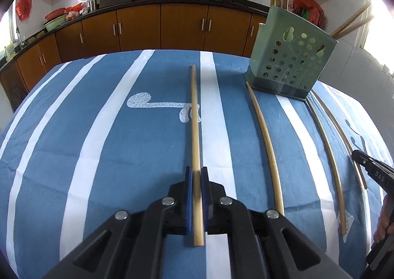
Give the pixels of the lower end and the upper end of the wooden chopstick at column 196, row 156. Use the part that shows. column 198, row 246 and column 193, row 65
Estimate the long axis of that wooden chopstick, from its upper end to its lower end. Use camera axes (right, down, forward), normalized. x=0.03, y=0.80, z=-0.60
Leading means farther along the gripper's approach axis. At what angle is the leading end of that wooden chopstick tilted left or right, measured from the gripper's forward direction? 2° left.
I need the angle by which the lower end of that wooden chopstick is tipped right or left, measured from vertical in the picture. 2° right.
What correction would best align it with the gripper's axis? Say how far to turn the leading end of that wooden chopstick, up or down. Turn it 36° down.
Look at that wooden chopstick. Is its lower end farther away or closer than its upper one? Closer.
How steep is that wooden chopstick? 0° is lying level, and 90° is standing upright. 1°.
